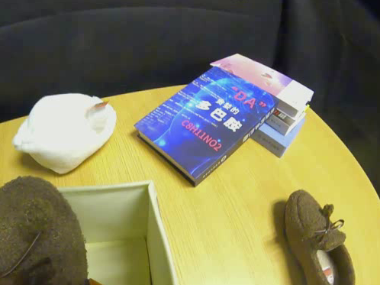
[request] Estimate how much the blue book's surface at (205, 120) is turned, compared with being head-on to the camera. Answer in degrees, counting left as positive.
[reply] 0
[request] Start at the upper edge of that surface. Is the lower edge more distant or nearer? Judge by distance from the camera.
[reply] Nearer
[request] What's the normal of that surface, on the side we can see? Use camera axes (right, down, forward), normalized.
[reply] x=-0.04, y=-0.57, z=-0.82
